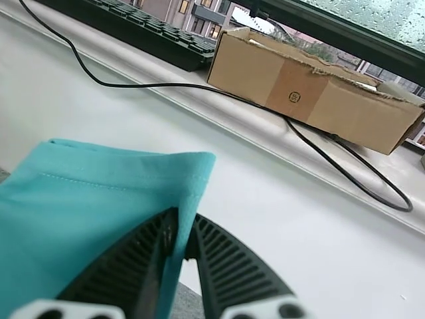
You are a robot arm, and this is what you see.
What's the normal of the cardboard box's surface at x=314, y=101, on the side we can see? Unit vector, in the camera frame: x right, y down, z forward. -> (-0.26, 0.40, -0.88)
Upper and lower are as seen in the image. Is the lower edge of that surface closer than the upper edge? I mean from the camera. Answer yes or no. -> no
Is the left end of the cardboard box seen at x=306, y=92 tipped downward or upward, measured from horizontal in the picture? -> up
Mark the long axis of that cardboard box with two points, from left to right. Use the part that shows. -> x=213, y=52 and x=411, y=137
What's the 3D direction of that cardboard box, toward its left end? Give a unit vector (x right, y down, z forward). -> (-0.91, -0.41, 0.07)
